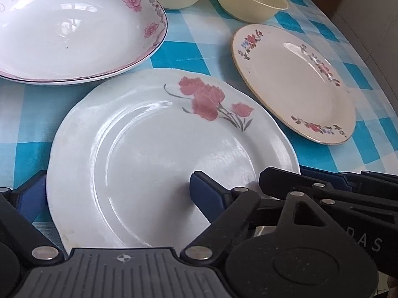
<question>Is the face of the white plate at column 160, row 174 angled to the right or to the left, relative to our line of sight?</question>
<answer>right</answer>
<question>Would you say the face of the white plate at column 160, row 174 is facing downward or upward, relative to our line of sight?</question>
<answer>up</answer>
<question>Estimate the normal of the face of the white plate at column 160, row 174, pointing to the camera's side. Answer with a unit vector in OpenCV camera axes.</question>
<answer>x=0.34, y=-0.50, z=-0.79</answer>
